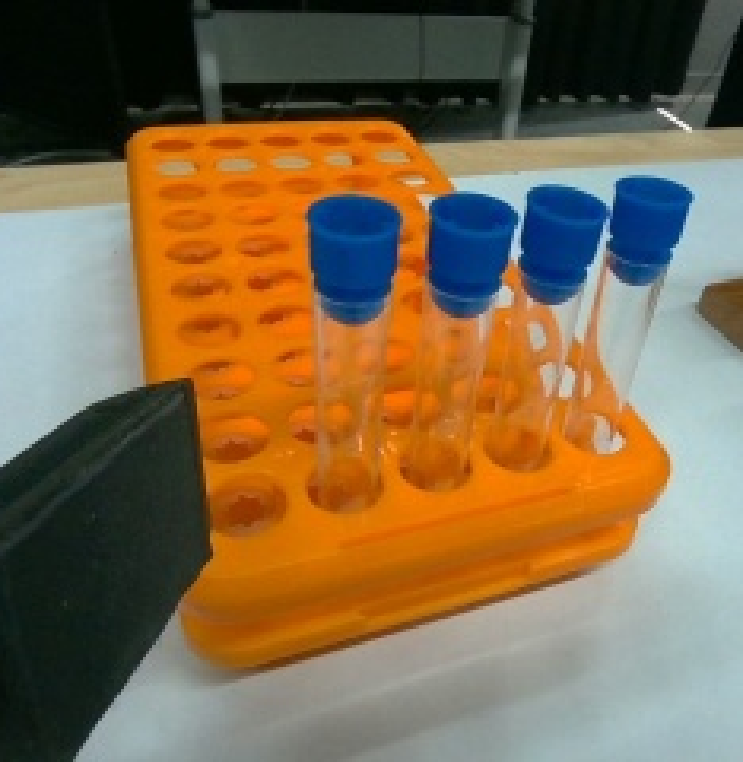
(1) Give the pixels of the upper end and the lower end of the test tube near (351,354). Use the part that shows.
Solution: (359,196) and (343,509)
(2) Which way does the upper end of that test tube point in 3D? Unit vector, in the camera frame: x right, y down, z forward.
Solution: (0.06, -0.73, -0.69)
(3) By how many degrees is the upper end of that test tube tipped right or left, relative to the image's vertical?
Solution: Right by 3 degrees
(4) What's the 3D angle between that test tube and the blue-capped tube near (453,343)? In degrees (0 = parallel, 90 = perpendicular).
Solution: 3 degrees
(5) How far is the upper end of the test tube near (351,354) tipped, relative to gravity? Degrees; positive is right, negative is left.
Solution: 2
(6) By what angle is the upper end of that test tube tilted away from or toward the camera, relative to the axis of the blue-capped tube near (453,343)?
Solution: Away by 2 degrees
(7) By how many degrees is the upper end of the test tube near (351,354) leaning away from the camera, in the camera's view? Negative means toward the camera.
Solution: -44
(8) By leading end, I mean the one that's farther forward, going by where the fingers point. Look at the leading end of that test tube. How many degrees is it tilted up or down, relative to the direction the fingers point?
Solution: Down by 66 degrees
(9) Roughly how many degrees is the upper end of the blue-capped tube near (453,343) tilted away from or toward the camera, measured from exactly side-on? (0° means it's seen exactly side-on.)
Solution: Toward by 44 degrees
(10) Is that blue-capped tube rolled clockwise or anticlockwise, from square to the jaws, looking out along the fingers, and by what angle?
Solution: Clockwise by 9 degrees
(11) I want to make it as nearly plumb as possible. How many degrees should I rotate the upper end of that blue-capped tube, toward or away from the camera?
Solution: Turn it away from the camera by 5 degrees
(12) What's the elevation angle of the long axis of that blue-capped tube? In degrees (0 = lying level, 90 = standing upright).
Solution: 85 degrees
